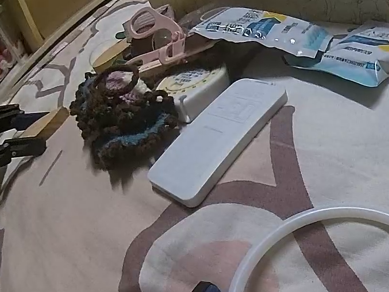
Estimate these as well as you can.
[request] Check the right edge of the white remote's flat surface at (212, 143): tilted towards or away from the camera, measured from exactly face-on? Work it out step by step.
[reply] Normal (right, down, forward): x=-0.40, y=-0.67, z=-0.62
Result: towards the camera
